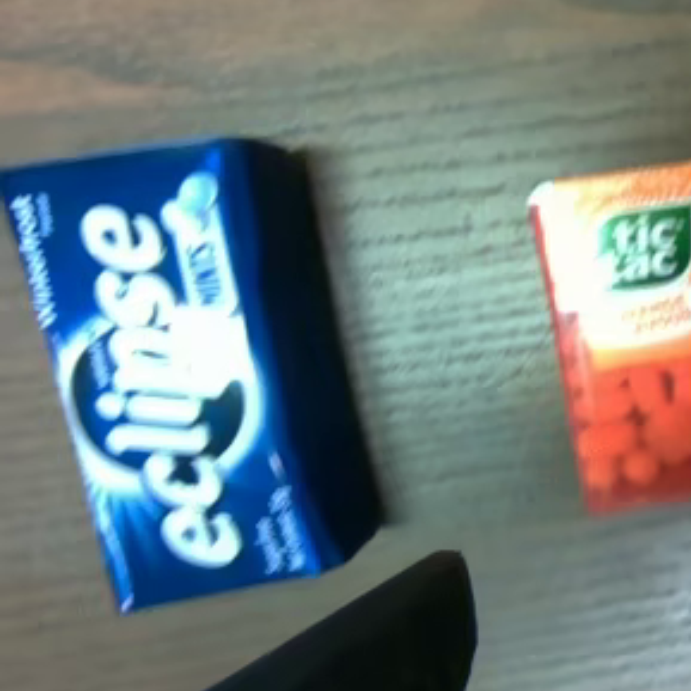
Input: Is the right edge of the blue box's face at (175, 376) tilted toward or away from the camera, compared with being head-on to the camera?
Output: Toward.
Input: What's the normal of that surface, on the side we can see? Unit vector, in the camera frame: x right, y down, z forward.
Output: (-0.31, 0.12, -0.94)
